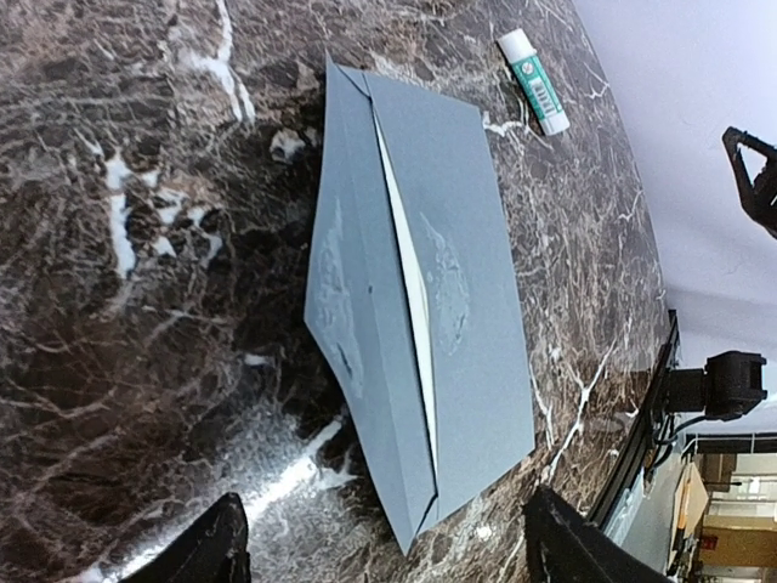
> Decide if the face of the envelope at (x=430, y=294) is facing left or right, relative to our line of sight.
Right
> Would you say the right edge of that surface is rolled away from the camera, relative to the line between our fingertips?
Yes
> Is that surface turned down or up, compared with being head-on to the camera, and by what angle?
Up by 8 degrees
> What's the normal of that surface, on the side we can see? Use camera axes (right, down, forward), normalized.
[0.63, -0.11, -0.77]
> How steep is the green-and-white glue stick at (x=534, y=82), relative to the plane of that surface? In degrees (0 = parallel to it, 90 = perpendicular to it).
1 degree
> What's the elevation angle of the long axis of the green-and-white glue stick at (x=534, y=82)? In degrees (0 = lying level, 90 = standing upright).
1 degree
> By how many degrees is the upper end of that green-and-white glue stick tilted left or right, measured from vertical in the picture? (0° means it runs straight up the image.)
Left by 26 degrees
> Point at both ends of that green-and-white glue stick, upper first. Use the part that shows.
(x=508, y=33) and (x=557, y=132)
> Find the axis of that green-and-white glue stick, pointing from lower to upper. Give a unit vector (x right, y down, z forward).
[-0.47, -0.83, -0.31]
